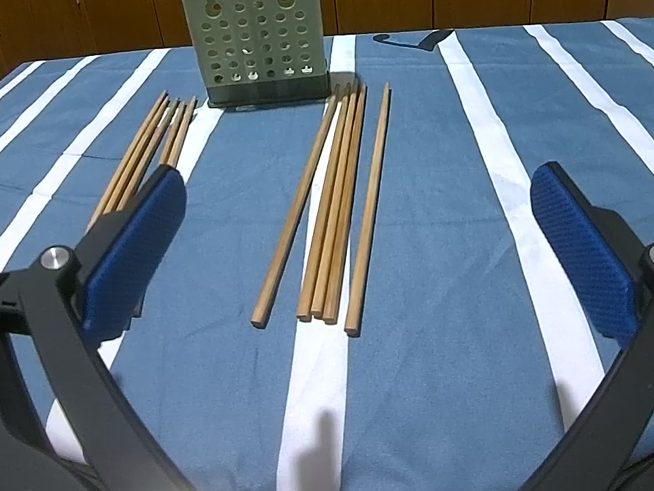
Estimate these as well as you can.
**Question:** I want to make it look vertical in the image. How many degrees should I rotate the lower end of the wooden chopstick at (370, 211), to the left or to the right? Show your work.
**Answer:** Ends: lower (350, 336); upper (388, 83)
Result: Turn it right by 9°.

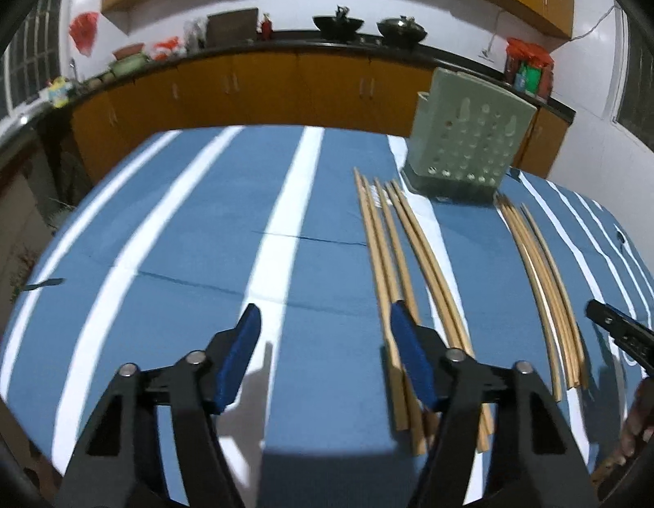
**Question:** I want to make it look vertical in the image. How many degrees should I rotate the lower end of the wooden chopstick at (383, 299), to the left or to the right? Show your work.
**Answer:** Ends: lower (401, 430); upper (356, 168)
Result: Turn it left by 10°.

